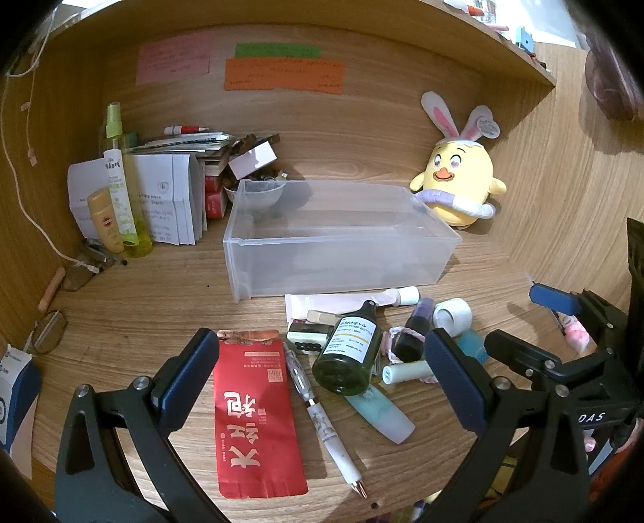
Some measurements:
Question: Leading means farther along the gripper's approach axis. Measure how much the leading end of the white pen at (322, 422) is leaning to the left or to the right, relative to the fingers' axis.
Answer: Left by 28 degrees.

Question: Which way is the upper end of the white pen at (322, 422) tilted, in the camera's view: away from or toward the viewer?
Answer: Away.

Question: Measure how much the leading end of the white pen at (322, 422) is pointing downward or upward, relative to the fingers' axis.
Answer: Up by 27 degrees.

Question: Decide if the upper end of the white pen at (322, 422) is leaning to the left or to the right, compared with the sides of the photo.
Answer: Left.

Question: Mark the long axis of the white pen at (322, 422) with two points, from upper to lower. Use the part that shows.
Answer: (283, 342) and (366, 498)

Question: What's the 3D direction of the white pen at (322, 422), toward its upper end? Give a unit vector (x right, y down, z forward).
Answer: (-0.43, -0.62, 0.65)

